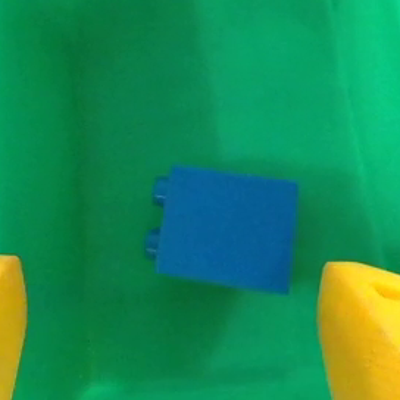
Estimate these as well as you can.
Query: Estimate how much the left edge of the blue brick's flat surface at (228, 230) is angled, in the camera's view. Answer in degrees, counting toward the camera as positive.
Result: -2
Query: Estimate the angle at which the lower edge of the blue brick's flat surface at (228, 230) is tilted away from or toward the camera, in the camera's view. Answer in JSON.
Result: {"direction": "toward", "degrees": 1}
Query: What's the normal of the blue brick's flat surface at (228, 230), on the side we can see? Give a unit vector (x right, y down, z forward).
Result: (-0.08, -0.07, -0.99)
